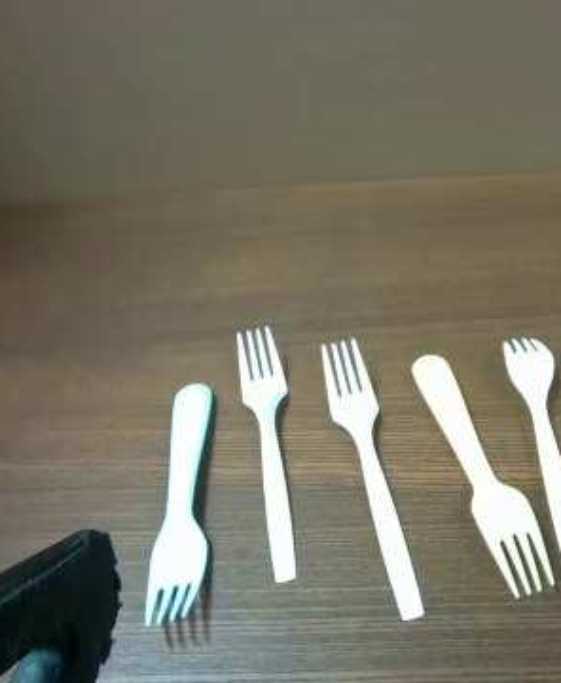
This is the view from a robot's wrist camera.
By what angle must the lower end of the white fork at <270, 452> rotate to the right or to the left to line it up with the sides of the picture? turn it to the left by 7°
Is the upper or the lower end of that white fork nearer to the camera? the lower end
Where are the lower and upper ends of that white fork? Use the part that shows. <286, 581> and <255, 330>
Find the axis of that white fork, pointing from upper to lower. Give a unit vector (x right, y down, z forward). [0.10, 0.59, -0.80]
